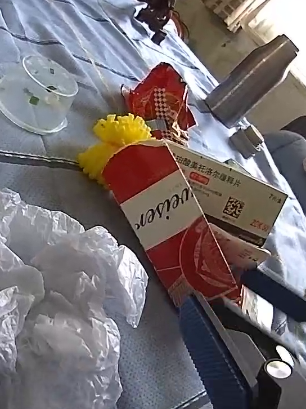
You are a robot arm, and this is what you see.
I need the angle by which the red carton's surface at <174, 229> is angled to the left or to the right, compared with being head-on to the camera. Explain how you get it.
Normal (right, down, forward): [-0.28, 0.12, -0.95]
Result: left by 13 degrees
